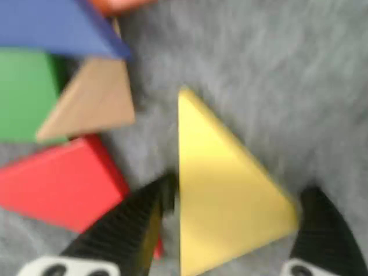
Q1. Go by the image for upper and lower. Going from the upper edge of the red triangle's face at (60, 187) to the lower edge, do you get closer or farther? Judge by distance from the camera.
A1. farther

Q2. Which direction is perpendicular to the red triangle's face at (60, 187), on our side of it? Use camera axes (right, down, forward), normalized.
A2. x=-0.02, y=0.50, z=-0.87

